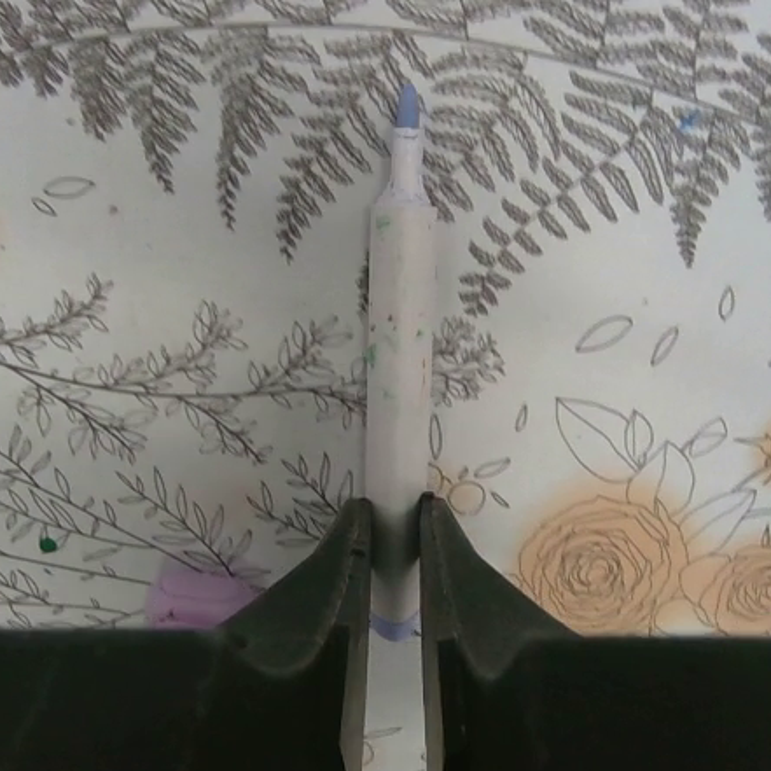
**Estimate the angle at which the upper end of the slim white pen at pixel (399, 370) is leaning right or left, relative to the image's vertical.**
2 degrees right

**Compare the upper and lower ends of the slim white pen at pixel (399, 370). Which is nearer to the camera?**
Upper

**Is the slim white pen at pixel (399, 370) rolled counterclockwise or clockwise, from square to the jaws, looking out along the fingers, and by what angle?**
2 degrees clockwise

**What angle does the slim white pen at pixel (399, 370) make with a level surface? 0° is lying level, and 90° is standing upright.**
2 degrees

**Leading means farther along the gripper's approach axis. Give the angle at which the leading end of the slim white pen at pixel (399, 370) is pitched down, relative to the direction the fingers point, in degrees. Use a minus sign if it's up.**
-56

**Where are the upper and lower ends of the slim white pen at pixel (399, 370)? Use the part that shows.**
(408, 84) and (390, 639)

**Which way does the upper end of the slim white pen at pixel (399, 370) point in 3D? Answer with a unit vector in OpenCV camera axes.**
[0.03, -0.97, -0.23]

